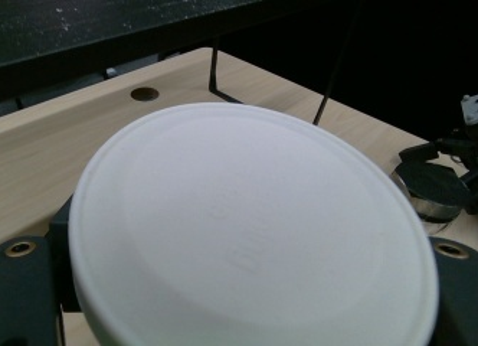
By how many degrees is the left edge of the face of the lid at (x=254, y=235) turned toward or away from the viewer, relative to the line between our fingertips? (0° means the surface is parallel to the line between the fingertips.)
2° toward
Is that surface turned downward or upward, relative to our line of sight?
Up
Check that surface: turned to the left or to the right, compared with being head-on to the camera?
Right
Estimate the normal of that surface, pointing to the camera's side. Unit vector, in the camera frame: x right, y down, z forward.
(0.16, -0.67, -0.73)
